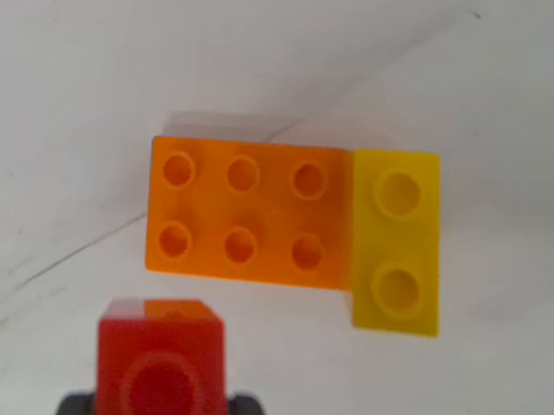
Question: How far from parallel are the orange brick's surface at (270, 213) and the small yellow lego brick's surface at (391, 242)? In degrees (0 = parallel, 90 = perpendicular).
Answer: 2°

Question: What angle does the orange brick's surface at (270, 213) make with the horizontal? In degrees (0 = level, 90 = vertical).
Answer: 2°

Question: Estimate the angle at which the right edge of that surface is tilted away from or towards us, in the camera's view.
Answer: towards us by 1°

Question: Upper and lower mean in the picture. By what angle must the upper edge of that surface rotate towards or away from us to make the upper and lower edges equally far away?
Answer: turn it away from us by 2°

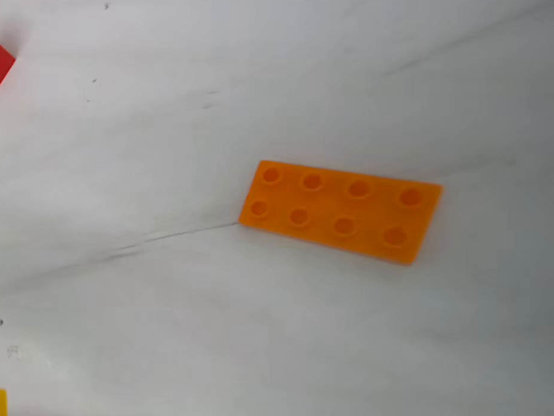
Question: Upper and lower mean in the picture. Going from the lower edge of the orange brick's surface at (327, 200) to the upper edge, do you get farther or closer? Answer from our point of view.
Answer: farther

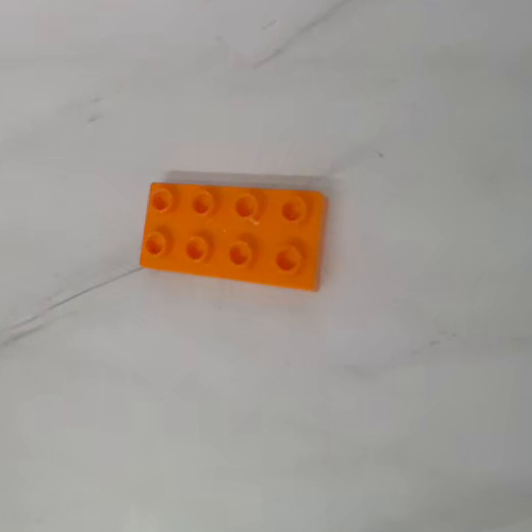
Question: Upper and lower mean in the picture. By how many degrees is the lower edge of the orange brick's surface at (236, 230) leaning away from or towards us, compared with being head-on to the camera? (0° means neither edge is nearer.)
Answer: towards us by 11°

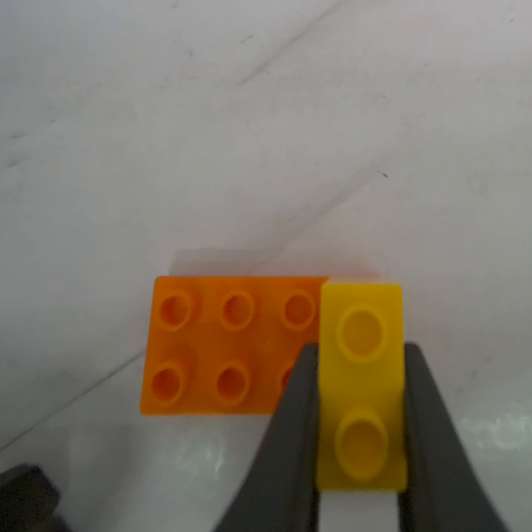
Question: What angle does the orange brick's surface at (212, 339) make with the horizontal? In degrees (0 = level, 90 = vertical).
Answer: 3°

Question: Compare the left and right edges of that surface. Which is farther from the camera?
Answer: the left edge

